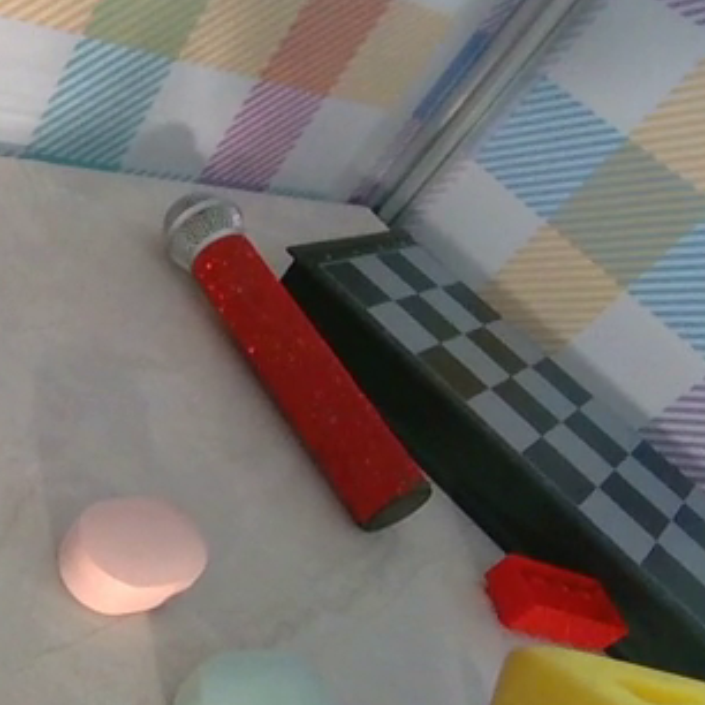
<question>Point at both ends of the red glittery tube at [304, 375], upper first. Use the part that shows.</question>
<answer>[211, 241] and [401, 518]</answer>
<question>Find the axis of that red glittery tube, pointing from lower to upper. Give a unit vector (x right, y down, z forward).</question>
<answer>x=-0.52, y=-0.75, z=0.40</answer>
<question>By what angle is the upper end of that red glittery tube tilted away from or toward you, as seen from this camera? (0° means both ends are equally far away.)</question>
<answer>away from me by 25 degrees</answer>
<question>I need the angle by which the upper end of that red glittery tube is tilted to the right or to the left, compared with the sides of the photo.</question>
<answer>to the left by 34 degrees</answer>
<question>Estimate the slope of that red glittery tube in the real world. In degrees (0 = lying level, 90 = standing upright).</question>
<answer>3 degrees</answer>
